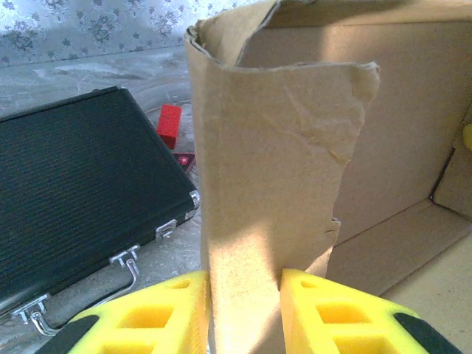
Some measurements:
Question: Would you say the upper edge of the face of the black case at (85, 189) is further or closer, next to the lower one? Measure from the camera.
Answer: Further.

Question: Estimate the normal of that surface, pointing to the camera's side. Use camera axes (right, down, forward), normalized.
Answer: x=0.26, y=-0.48, z=-0.84

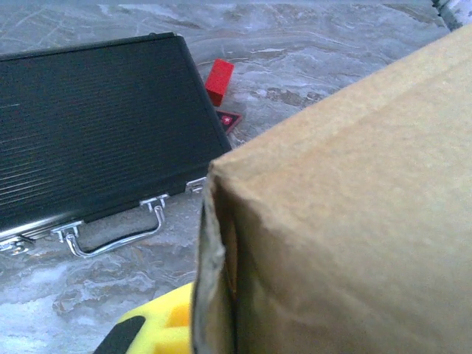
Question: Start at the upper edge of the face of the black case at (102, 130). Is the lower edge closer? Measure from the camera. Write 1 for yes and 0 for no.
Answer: 1

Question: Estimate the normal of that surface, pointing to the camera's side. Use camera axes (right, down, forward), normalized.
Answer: x=0.22, y=-0.32, z=-0.92

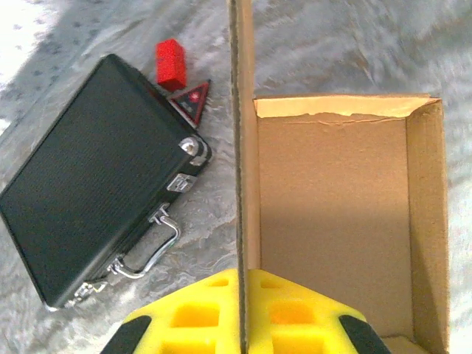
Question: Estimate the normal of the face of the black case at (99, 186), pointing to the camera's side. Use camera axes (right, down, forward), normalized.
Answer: x=-0.37, y=-0.11, z=-0.92

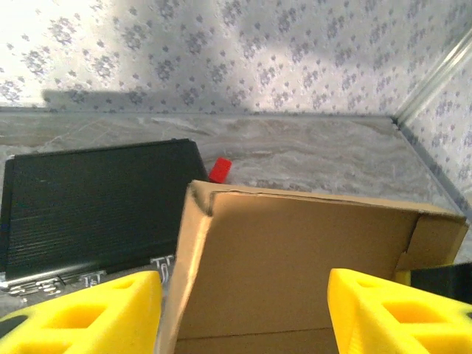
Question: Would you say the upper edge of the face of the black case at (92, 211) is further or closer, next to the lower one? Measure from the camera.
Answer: Further.

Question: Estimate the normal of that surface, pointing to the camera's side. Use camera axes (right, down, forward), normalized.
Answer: x=0.23, y=-0.59, z=-0.78

